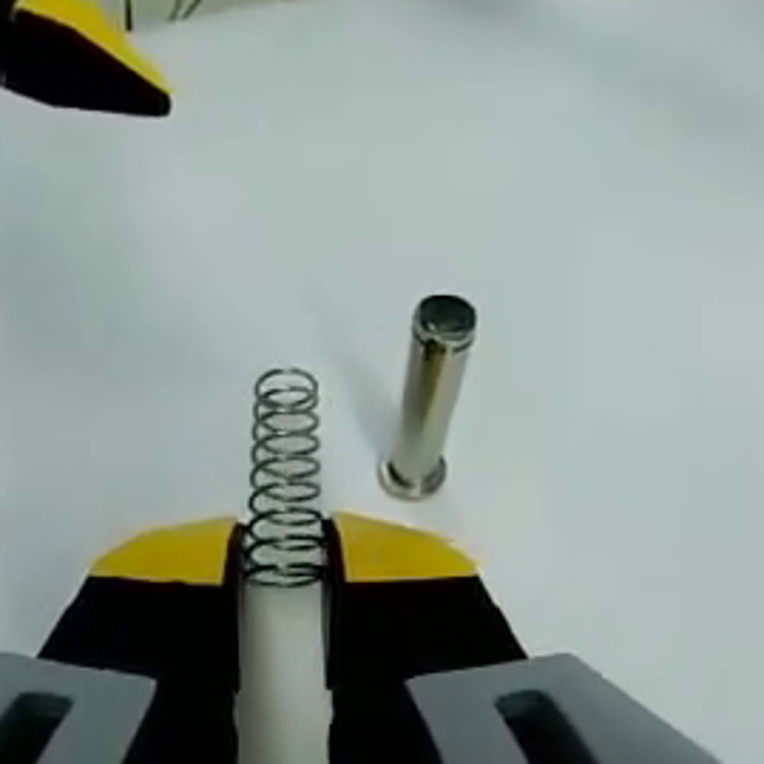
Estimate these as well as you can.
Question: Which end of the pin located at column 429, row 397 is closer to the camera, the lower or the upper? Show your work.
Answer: Ends: upper column 449, row 295; lower column 406, row 498
Axis, lower to upper (right, down, forward): x=0.05, y=-0.60, z=-0.80
Result: the upper end

